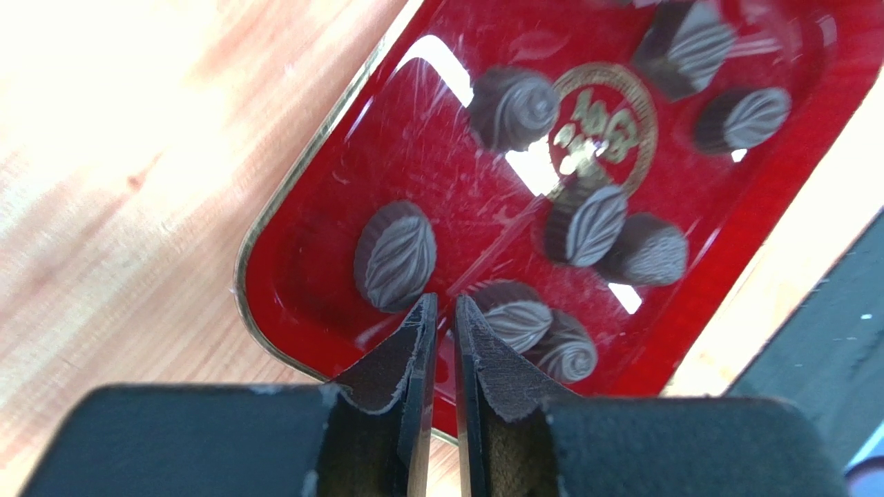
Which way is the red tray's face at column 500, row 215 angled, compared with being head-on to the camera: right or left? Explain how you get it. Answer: Normal (right, down, forward): (0.28, 0.23, -0.93)
Result: right
